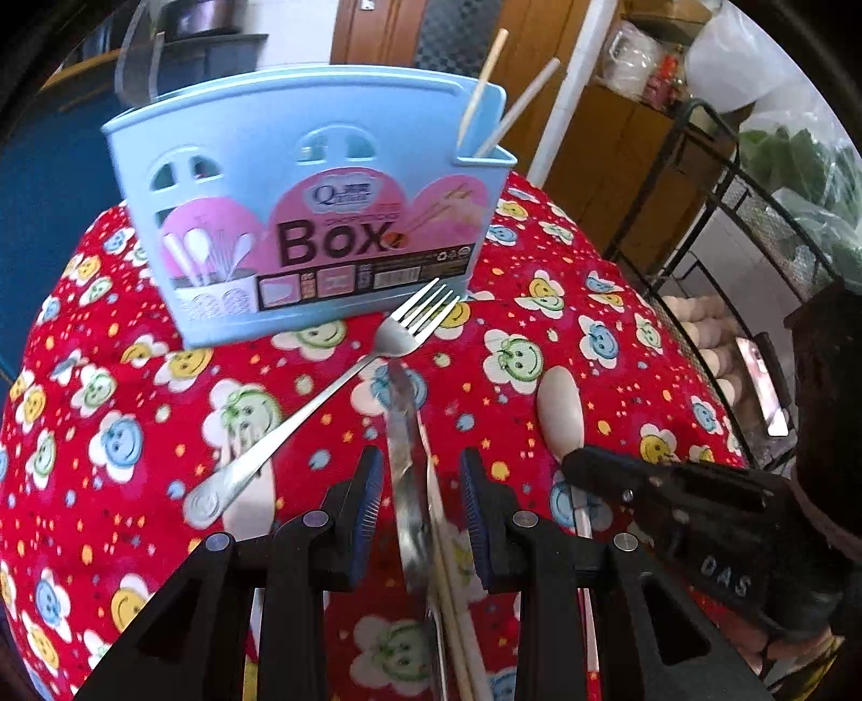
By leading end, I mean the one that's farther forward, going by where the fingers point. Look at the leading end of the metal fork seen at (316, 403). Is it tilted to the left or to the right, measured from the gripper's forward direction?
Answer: Right
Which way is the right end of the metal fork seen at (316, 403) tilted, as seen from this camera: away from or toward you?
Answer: Away
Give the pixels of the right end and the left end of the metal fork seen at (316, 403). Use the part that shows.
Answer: (454, 290) and (186, 521)
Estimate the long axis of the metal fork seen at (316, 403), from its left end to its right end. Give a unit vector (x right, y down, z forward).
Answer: [0.61, -0.56, 0.56]
